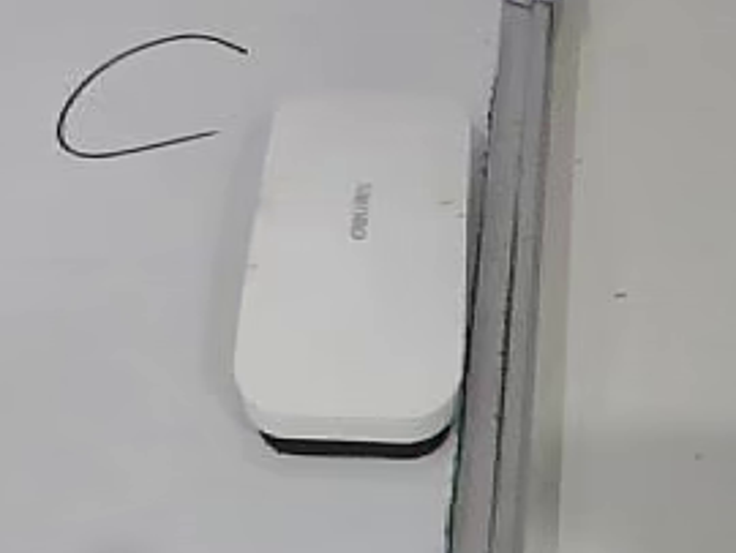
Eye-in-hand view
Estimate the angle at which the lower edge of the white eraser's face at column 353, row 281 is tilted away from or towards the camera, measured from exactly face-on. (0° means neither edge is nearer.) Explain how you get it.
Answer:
Normal (right, down, forward): [-0.02, -0.70, -0.71]
Result: 45 degrees towards.
